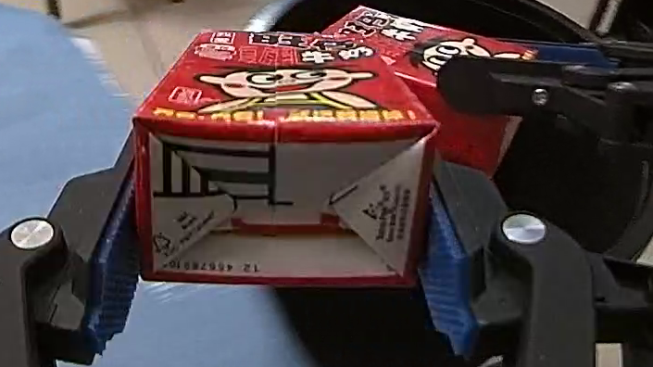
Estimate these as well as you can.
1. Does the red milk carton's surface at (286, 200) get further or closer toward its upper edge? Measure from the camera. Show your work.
Normal (right, down, forward): (0.06, 0.42, -0.91)
Result: closer
